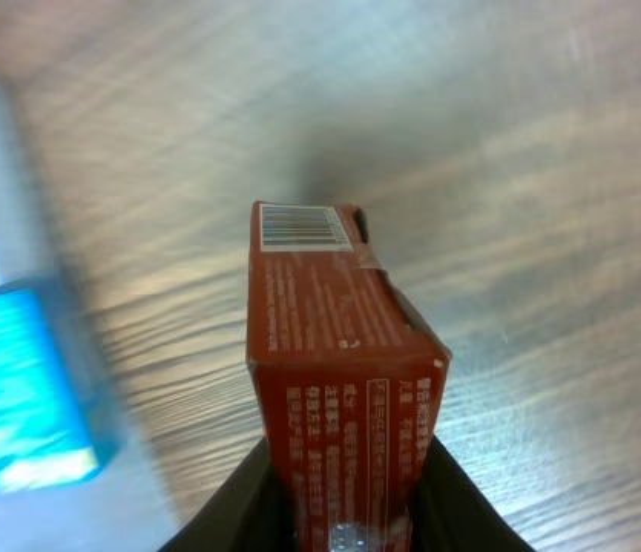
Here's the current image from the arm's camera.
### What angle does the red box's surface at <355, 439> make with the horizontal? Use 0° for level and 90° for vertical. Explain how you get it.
Normal (right, down, forward): x=0.01, y=0.39, z=-0.92
Up: x=-0.09, y=0.28, z=-0.96
Result: 9°

